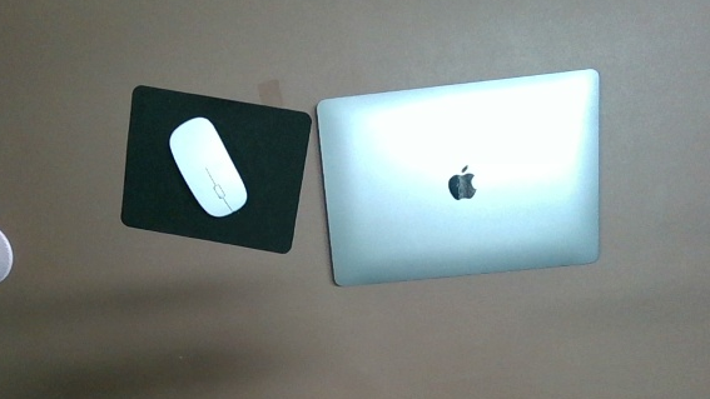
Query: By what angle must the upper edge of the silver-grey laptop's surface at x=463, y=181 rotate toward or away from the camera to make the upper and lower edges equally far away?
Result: 0 degrees
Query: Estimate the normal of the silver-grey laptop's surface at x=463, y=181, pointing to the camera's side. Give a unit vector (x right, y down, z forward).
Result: x=0.03, y=0.04, z=-1.00
